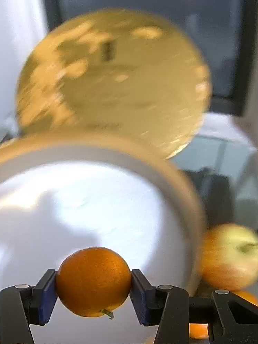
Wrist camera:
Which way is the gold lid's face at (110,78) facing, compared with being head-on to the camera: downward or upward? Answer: Upward.
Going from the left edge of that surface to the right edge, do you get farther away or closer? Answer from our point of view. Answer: Closer.
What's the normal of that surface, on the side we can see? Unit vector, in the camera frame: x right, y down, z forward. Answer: [-0.09, -0.11, -0.99]
